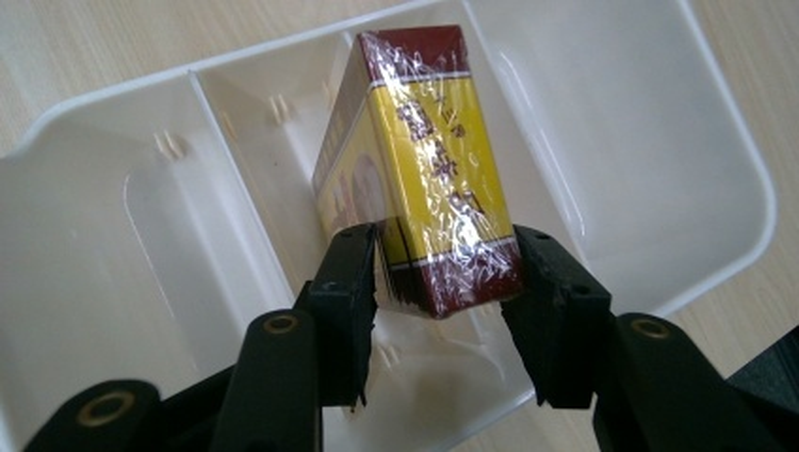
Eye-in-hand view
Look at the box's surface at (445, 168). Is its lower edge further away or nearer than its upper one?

nearer

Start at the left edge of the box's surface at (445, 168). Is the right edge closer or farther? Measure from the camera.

farther

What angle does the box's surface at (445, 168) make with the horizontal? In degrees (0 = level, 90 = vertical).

2 degrees

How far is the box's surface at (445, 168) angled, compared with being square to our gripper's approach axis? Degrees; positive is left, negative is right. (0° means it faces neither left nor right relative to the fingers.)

-14

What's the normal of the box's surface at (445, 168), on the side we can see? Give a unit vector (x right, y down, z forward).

x=0.23, y=-0.10, z=-0.97

